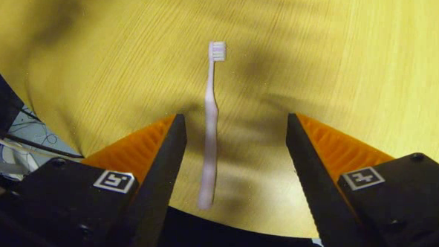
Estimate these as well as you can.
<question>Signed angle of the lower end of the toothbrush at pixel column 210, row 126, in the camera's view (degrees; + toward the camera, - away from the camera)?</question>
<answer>1</answer>
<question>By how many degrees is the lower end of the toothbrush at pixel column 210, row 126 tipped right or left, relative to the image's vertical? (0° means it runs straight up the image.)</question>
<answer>1° left</answer>
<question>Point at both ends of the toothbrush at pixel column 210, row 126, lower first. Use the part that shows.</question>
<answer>column 209, row 209 and column 213, row 41</answer>
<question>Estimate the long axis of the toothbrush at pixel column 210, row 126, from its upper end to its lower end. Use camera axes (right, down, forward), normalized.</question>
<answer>[-0.02, 1.00, -0.04]</answer>
